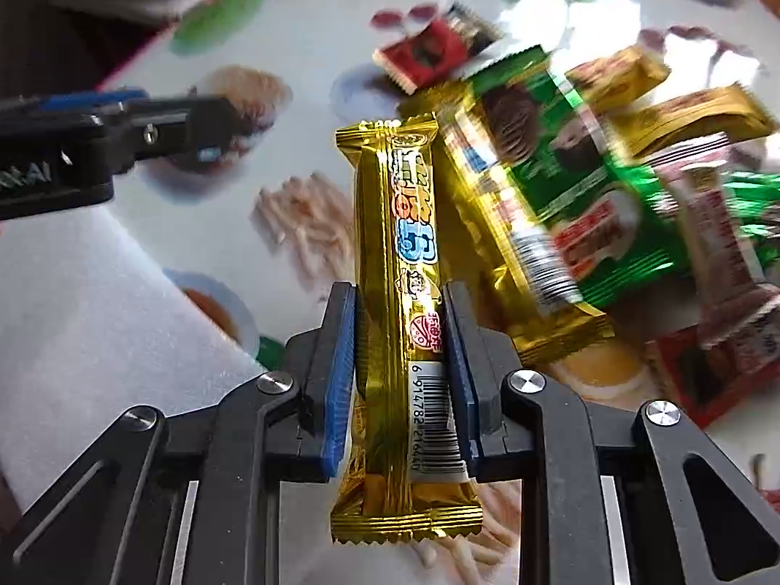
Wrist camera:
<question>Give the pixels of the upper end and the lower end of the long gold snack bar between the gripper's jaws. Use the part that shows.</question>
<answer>x=390, y=116 and x=410, y=549</answer>
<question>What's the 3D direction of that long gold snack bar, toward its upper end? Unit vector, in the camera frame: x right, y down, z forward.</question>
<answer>(-0.03, -0.94, 0.34)</answer>
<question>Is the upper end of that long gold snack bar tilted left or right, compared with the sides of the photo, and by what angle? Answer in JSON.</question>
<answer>{"direction": "left", "degrees": 3}</answer>
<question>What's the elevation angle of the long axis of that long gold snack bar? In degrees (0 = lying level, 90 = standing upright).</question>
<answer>5 degrees</answer>
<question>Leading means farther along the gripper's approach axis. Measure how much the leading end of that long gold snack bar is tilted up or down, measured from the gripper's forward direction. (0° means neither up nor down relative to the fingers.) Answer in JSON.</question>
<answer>{"direction": "up", "degrees": 41}</answer>
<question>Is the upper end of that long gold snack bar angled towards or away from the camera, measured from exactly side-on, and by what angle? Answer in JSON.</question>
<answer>{"direction": "away", "degrees": 18}</answer>
